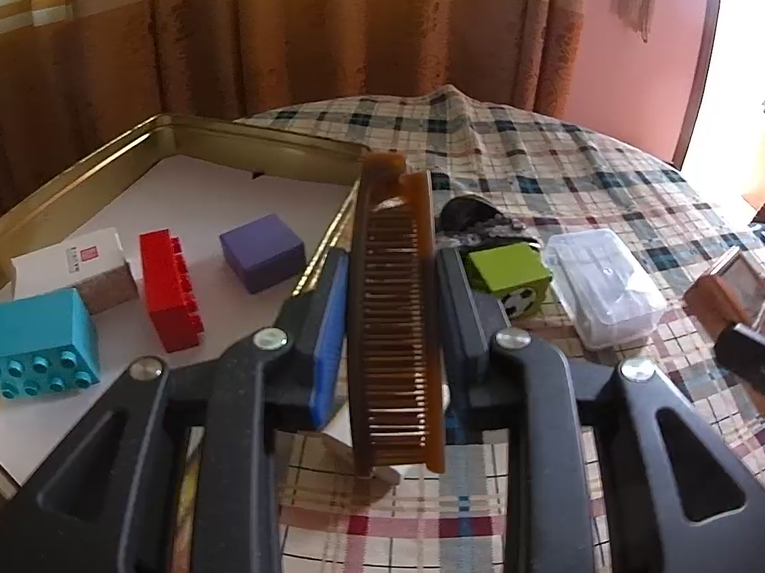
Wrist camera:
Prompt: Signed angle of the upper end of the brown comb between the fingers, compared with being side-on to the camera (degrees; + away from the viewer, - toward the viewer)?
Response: 20

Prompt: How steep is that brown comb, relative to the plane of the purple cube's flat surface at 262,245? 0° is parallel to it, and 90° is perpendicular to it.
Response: 22°

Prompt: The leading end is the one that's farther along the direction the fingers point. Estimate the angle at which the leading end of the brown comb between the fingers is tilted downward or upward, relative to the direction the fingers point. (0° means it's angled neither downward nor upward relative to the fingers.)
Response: 36° up

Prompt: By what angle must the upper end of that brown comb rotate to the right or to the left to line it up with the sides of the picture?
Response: 0°

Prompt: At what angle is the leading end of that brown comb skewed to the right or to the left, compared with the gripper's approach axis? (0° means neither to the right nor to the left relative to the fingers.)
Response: 0°

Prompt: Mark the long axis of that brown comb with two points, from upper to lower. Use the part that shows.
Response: 392,153 and 393,474

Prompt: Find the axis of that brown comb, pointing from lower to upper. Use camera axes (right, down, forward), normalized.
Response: [0.01, -0.94, 0.35]

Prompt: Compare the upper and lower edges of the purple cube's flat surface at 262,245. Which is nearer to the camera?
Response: Lower

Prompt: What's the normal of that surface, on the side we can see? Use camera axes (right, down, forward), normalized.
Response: [0.04, -0.68, -0.74]

